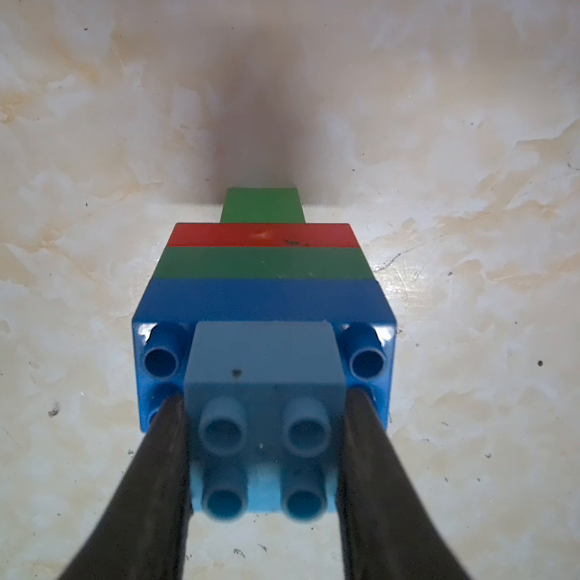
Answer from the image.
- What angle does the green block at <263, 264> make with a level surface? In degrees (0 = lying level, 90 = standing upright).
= 3 degrees
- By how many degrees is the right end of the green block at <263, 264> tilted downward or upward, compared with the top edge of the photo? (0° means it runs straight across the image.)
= 1 degree downward
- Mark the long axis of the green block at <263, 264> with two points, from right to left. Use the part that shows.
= <374, 265> and <153, 262>
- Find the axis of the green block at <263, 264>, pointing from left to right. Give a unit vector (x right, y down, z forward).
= [1.00, 0.01, 0.04]
